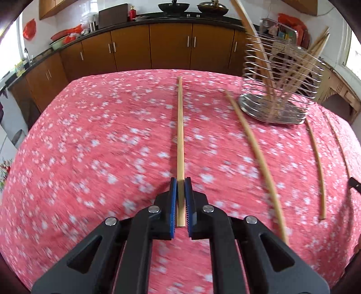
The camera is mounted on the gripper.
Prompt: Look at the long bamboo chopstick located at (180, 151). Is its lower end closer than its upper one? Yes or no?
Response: yes

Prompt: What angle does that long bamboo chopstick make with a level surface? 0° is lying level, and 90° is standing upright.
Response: 1°

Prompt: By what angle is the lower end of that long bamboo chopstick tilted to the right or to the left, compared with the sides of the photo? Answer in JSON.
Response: {"direction": "none", "degrees": 0}

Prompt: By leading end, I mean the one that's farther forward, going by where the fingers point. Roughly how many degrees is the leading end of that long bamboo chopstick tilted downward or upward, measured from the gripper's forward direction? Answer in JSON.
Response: {"direction": "up", "degrees": 37}

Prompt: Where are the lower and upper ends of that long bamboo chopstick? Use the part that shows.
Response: (181, 226) and (179, 76)

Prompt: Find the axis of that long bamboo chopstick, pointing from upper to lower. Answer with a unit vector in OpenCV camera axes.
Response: (0.01, 0.79, -0.61)

